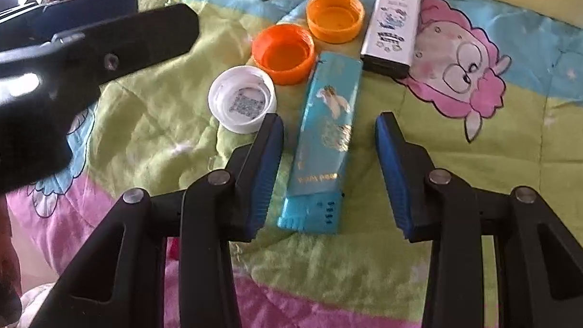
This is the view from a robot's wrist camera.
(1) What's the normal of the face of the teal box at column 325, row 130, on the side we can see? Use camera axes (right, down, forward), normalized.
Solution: x=-0.07, y=-0.24, z=-0.97
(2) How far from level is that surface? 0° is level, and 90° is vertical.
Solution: 3°
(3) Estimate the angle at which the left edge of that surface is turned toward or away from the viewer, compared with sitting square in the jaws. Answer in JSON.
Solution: {"direction": "toward", "degrees": 3}
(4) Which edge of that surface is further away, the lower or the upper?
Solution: Upper
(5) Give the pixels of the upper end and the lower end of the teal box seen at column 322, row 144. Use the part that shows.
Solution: column 340, row 54 and column 305, row 233
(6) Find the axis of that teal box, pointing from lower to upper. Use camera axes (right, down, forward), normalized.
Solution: x=0.22, y=-0.95, z=0.20
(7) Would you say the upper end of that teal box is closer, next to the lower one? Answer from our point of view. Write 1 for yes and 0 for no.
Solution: 0
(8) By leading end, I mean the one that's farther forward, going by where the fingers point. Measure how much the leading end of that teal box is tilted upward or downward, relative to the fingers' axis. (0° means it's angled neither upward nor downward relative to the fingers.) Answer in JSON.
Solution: {"direction": "up", "degrees": 38}
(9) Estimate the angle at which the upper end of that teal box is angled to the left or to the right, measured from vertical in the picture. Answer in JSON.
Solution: {"direction": "right", "degrees": 11}
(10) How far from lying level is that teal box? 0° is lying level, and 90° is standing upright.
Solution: 1°
